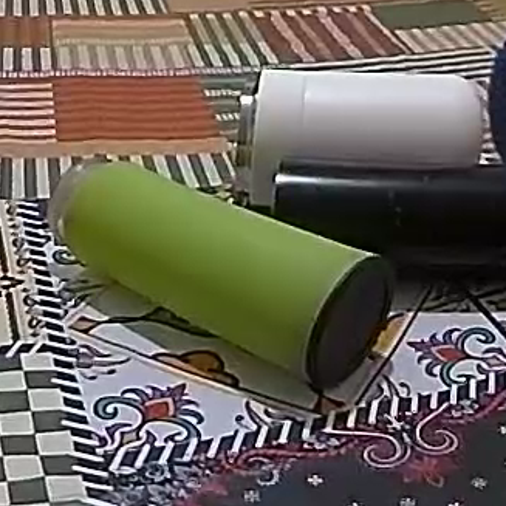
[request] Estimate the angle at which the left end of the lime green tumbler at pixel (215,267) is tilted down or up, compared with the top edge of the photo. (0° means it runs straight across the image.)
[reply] up by 26°
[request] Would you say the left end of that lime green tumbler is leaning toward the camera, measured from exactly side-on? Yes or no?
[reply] no
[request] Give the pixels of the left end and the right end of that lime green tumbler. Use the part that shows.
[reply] (57,185) and (377,341)
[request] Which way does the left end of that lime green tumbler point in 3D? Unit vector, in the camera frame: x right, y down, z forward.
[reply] x=-0.76, y=-0.37, z=0.53
